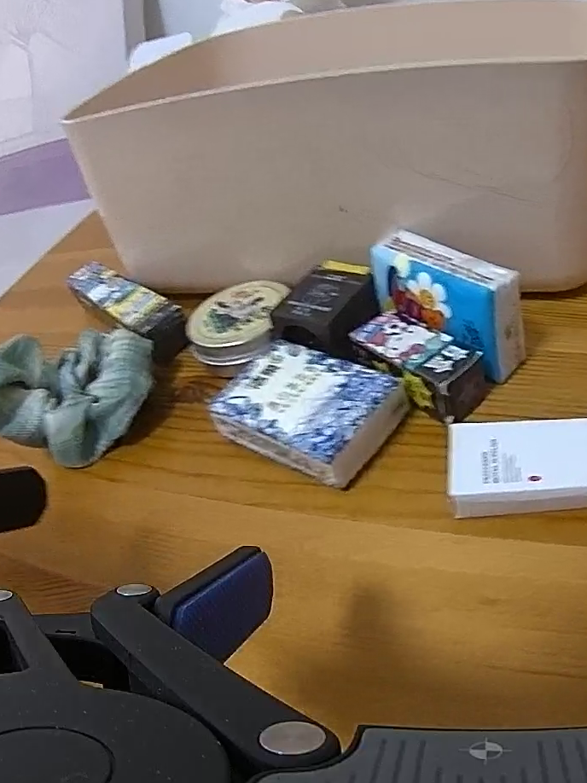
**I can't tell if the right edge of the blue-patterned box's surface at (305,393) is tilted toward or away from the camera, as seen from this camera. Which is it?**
Toward

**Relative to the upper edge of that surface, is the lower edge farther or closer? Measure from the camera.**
Closer

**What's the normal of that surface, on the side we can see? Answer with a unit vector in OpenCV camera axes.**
(-0.25, -0.73, -0.63)

